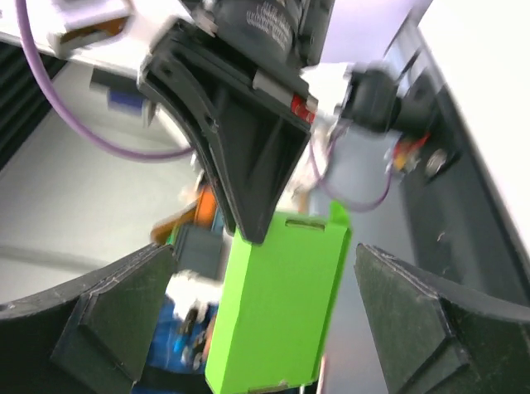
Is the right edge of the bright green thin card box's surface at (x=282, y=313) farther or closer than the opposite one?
Farther
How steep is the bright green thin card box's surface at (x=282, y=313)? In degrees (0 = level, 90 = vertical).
73°
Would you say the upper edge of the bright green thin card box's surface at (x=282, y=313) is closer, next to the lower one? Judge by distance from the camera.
Yes
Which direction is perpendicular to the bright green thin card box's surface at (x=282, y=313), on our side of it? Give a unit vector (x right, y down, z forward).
x=0.42, y=0.13, z=-0.90
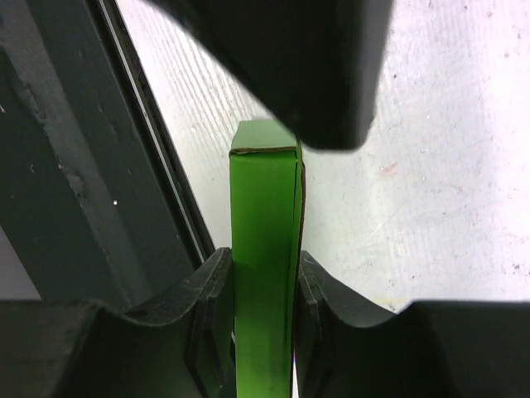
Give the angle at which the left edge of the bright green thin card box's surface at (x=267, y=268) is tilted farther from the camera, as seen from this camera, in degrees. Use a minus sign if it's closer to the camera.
13
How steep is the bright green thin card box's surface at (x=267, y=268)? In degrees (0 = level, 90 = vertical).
8°
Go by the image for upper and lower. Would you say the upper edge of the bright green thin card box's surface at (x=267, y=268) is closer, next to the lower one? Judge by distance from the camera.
Yes
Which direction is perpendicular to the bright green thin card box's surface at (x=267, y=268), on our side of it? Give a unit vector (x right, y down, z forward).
x=-0.21, y=0.23, z=-0.95
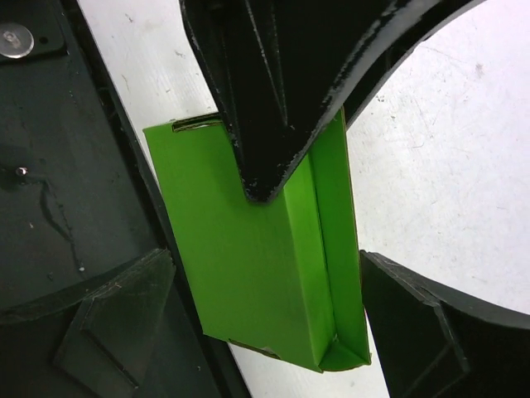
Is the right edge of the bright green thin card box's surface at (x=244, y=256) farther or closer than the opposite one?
Closer
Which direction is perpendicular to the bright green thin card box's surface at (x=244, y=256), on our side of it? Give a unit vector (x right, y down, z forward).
x=-0.54, y=0.34, z=-0.77
